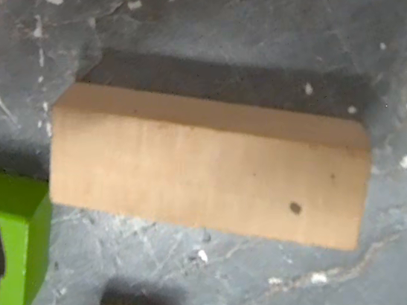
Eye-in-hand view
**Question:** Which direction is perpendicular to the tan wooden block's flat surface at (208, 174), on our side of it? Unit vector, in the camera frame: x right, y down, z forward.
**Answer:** x=-0.14, y=0.49, z=-0.86

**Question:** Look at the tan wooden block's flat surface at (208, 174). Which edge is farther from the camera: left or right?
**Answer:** left

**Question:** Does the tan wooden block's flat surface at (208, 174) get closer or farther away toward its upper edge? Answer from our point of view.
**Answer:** closer

